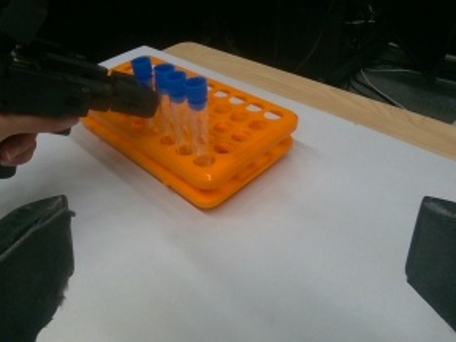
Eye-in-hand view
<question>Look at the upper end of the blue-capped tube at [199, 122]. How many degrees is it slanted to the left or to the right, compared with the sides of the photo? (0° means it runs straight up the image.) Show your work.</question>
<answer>Ends: upper [194, 76]; lower [203, 165]
Result: 5° left</answer>
